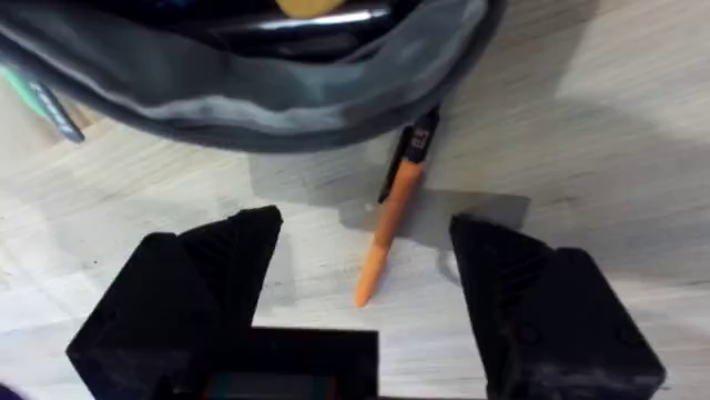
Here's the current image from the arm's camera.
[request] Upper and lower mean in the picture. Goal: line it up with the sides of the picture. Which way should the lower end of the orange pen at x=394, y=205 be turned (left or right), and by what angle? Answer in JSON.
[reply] {"turn": "right", "degrees": 18}
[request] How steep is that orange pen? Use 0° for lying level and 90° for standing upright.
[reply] 0°
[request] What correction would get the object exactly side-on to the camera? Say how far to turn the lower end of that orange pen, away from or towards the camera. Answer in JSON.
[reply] {"turn": "towards", "degrees": 41}
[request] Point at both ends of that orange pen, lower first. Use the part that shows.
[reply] x=360, y=307 and x=427, y=104
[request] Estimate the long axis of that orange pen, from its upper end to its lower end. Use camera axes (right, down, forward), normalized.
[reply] x=-0.19, y=0.75, z=0.63
